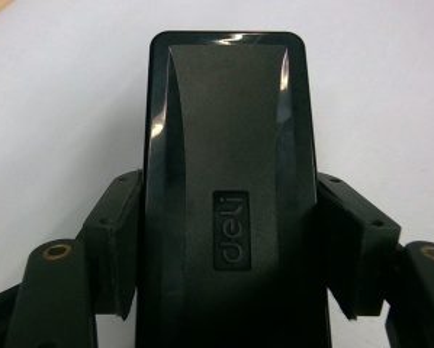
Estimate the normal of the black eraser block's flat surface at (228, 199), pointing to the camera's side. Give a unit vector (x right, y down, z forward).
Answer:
[0.07, -0.29, -0.95]
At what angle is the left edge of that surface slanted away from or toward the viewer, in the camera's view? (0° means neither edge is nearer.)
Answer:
6 degrees toward.
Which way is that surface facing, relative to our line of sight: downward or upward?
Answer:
Up.
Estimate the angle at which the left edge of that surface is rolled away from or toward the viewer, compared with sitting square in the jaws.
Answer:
0 degrees.
